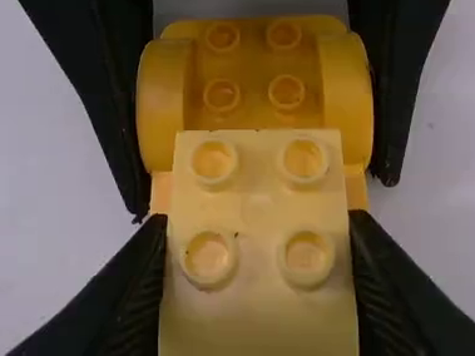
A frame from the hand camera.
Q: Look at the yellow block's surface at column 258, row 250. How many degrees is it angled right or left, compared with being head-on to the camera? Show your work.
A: Normal (right, down, forward): x=-0.07, y=-0.32, z=-0.94
Result: left by 2°
